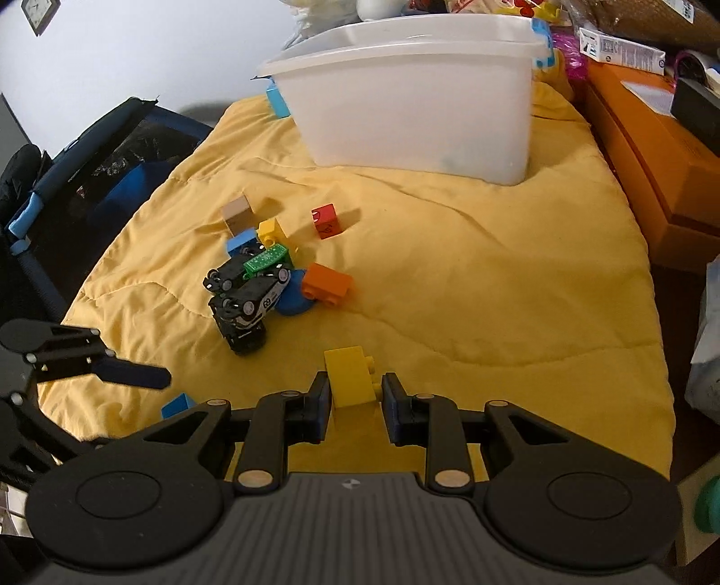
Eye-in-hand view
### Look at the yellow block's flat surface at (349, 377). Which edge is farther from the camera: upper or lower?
upper

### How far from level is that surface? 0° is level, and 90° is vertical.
16°

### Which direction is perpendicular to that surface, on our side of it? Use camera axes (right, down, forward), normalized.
x=-0.02, y=-0.71, z=-0.70

